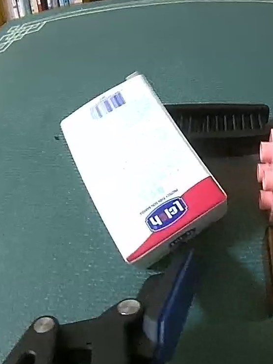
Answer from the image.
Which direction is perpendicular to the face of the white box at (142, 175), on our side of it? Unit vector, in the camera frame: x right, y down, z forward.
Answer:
[-0.28, -0.31, -0.91]
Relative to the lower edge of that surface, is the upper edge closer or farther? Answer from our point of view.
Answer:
farther
